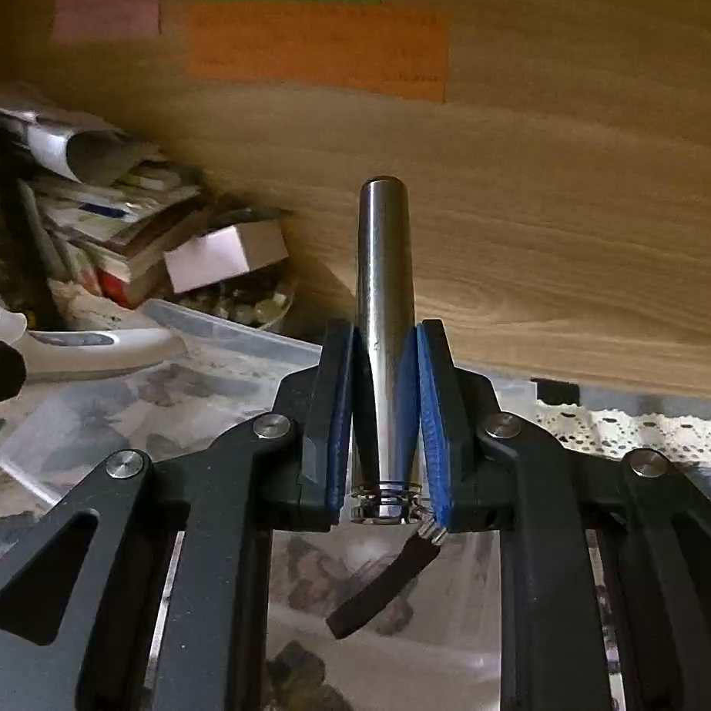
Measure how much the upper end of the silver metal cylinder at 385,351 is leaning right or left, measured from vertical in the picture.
1° left
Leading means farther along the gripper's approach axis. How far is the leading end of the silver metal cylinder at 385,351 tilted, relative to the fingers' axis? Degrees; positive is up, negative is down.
33
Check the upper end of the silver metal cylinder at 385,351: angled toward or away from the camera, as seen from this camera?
Away from the camera
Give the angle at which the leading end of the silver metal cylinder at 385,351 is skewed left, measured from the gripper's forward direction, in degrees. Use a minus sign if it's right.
0
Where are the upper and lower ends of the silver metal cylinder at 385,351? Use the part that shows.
383,176 and 387,523
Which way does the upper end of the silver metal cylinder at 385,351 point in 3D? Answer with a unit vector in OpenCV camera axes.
[0.03, -0.90, 0.44]
